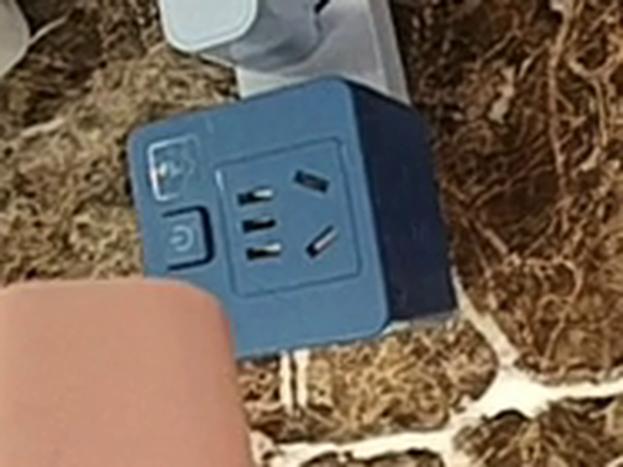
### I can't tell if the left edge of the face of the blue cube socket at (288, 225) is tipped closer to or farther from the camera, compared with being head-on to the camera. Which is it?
farther

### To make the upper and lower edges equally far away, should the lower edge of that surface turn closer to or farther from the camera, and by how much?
turn it 2° farther from the camera

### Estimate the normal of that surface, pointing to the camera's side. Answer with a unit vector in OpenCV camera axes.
(-0.37, -0.03, -0.93)

